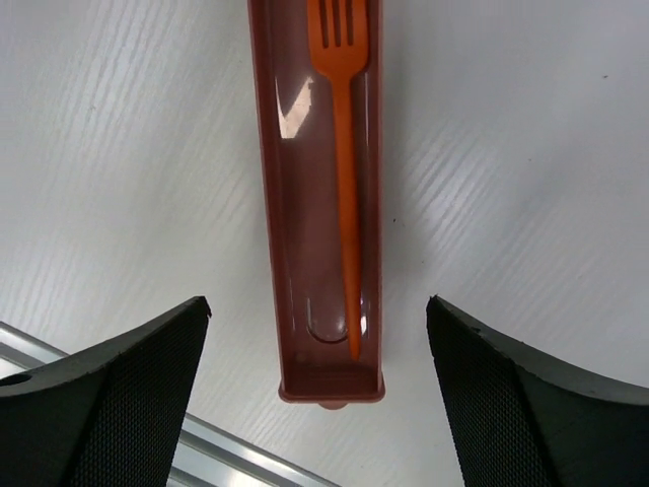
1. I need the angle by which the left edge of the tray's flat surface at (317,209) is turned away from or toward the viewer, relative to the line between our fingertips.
4° away.
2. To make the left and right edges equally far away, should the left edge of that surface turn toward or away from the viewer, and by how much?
Turn it 4° toward the viewer.
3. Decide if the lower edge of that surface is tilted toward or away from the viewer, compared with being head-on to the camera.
Away.
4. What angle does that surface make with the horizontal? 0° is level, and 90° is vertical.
1°.
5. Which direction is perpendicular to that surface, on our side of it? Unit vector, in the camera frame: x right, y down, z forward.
x=-0.06, y=0.33, z=-0.94
